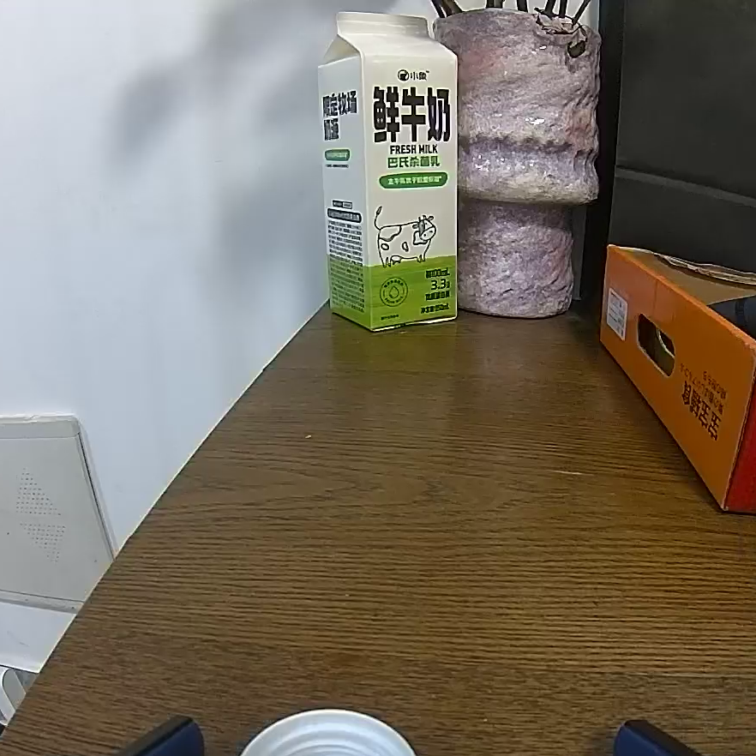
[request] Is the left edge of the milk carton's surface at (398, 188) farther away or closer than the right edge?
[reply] closer
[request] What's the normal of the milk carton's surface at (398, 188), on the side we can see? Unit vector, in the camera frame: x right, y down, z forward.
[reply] x=0.45, y=0.31, z=-0.84
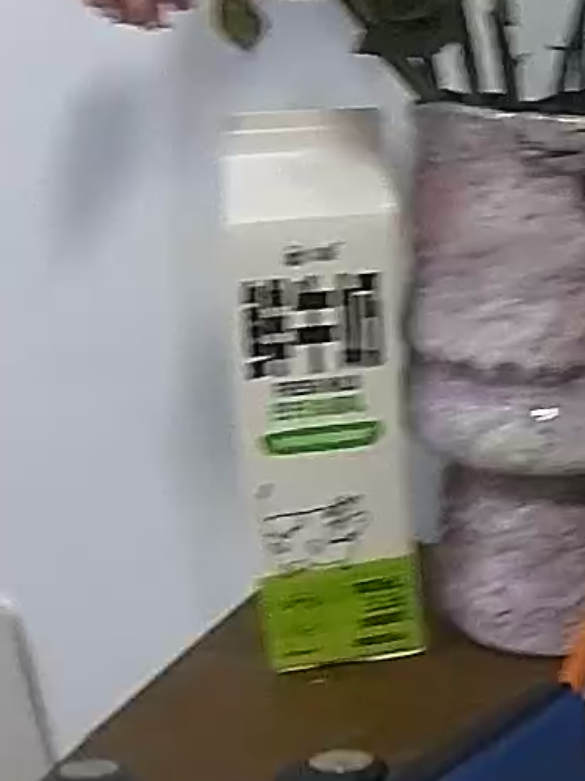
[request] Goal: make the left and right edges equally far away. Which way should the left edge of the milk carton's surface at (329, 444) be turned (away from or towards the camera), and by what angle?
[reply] turn it 5° away from the camera
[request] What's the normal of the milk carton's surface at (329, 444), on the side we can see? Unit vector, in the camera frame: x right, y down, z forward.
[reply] x=0.04, y=0.29, z=-0.96
